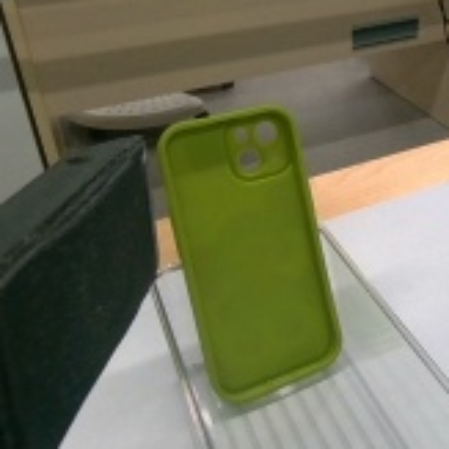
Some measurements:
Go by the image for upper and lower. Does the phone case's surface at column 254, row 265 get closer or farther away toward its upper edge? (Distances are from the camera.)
closer
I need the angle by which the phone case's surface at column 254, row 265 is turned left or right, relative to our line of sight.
14 degrees right
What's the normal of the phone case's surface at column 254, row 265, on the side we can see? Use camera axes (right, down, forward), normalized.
x=0.18, y=0.12, z=-0.98
